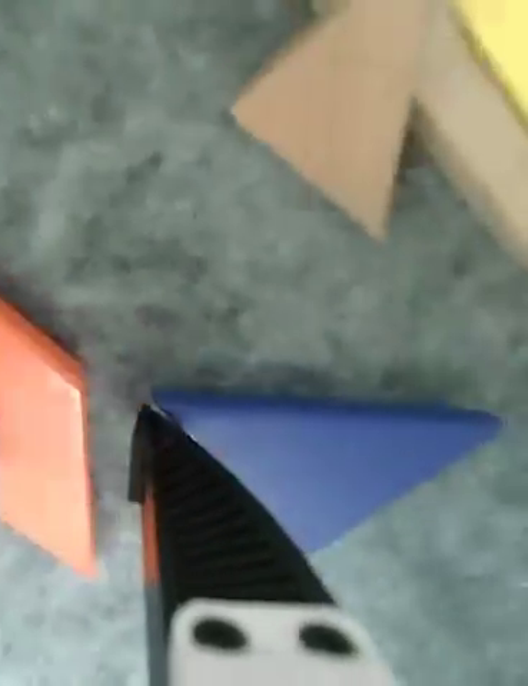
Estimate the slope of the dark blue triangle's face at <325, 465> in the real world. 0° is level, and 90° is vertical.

3°

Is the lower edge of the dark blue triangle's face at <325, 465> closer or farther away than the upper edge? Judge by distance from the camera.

Farther away

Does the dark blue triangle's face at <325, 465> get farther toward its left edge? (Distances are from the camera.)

No

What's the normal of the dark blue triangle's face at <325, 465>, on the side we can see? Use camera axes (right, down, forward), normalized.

x=0.25, y=0.47, z=-0.85

